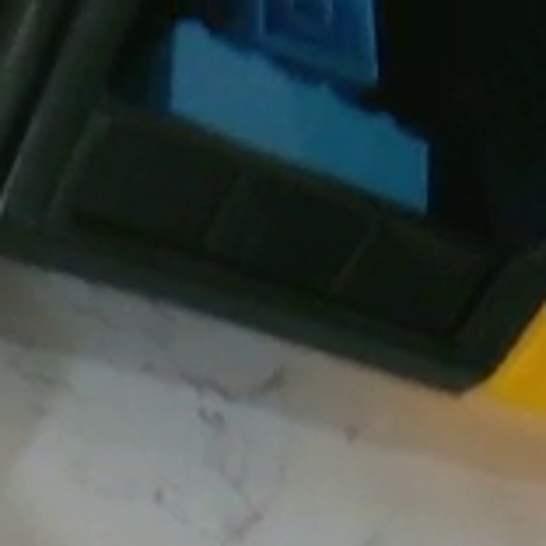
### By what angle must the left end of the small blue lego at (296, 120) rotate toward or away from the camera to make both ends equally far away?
turn it 32° away from the camera

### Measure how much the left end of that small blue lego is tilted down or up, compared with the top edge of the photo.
24° up

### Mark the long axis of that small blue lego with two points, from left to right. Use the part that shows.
(156, 59) and (440, 184)

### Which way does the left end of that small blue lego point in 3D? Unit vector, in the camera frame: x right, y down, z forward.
[-0.76, -0.34, -0.55]

